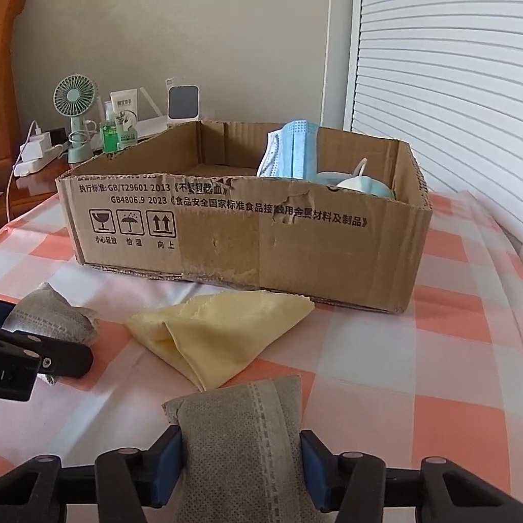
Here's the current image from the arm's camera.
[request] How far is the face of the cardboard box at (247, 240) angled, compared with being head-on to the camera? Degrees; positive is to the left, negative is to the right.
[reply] 17
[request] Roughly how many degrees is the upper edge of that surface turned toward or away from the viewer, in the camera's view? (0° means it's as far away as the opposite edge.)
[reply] 28 degrees toward
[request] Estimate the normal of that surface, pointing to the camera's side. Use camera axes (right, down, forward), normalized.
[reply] (-0.24, 0.49, -0.84)
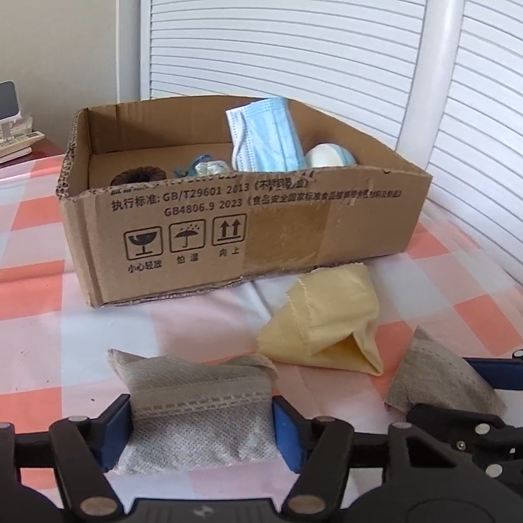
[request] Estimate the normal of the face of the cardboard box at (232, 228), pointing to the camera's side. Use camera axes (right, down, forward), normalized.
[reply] (0.41, 0.60, -0.68)
